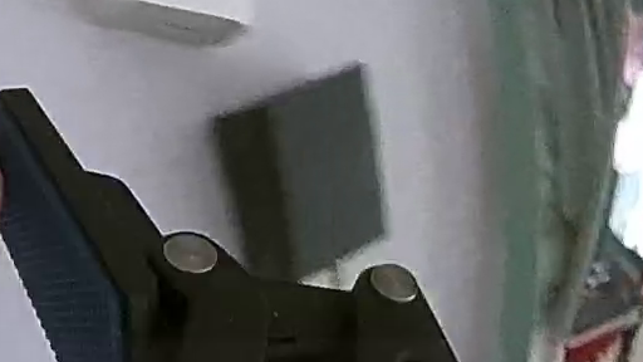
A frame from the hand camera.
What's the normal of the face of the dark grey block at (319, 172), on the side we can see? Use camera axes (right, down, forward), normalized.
x=0.57, y=0.02, z=-0.82

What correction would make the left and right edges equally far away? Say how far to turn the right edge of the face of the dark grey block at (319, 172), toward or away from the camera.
Turn it 34 degrees toward the camera.

